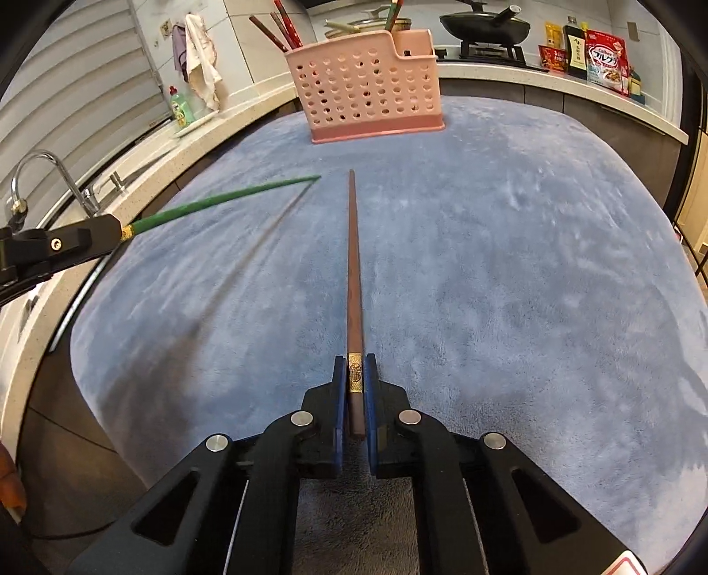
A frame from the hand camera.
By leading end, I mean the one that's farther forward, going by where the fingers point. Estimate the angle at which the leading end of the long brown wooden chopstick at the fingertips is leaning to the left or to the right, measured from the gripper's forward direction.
left by 1°

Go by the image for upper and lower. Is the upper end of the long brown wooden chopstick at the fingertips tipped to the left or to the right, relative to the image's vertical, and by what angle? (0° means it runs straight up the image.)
left by 1°

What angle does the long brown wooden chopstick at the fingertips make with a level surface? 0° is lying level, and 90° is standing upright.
2°

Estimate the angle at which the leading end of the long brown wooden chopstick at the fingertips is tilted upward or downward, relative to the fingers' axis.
up by 35°

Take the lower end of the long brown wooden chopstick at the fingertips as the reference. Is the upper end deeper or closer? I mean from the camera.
deeper

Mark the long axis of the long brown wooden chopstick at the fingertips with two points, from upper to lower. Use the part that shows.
(352, 170) and (357, 438)

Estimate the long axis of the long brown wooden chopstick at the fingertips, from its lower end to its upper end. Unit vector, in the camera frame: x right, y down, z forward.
x=-0.01, y=-0.74, z=0.67

